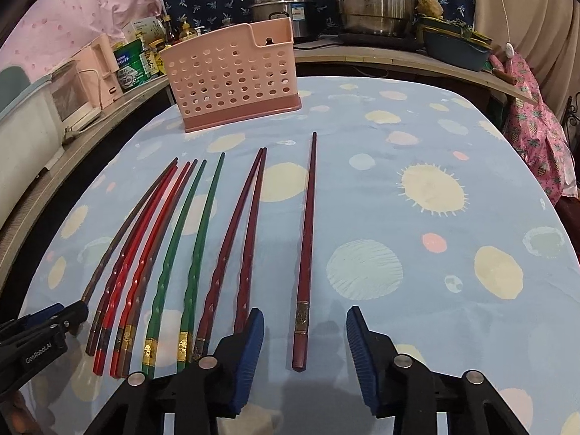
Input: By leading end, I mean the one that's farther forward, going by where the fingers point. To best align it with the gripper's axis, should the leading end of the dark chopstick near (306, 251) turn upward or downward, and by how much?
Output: turn it down by 40 degrees
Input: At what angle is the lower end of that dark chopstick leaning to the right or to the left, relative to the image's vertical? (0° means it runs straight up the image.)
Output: left by 4 degrees
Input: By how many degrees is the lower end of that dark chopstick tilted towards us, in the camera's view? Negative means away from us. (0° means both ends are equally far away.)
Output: 46
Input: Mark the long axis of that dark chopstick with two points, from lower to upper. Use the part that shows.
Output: (298, 371) and (314, 131)
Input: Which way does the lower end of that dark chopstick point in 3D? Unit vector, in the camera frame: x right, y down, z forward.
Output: (-0.10, 0.73, -0.68)
